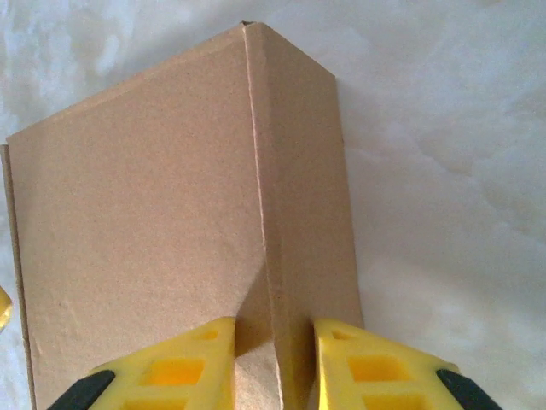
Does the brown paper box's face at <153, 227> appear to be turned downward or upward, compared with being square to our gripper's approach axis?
up

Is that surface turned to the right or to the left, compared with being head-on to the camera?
left

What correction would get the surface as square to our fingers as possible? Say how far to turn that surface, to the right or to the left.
turn it right by 34°

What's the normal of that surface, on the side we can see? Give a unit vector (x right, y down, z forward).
(-0.53, 0.05, -0.85)

